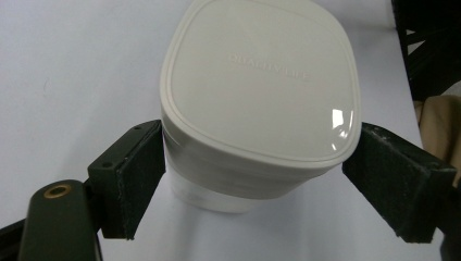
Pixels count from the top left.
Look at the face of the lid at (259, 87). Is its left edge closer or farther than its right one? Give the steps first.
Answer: Normal (right, down, forward): x=0.14, y=-0.38, z=-0.92
Result: closer
